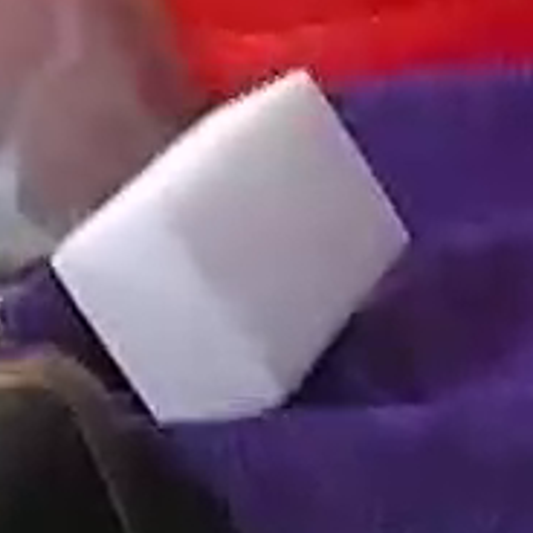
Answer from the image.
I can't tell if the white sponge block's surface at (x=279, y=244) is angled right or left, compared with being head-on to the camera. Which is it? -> right
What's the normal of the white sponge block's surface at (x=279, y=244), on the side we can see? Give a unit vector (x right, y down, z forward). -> (0.75, -0.37, -0.56)
